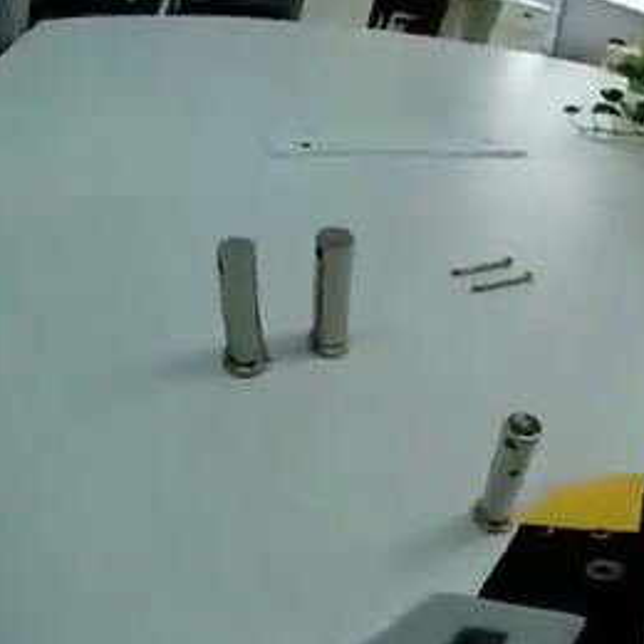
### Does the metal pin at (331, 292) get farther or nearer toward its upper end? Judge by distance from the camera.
Nearer.

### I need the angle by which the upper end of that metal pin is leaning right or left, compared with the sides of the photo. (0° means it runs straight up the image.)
3° right.

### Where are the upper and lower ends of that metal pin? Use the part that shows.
(336, 228) and (330, 357)

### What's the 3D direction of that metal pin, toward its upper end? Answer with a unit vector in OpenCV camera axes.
(0.03, -0.77, -0.64)

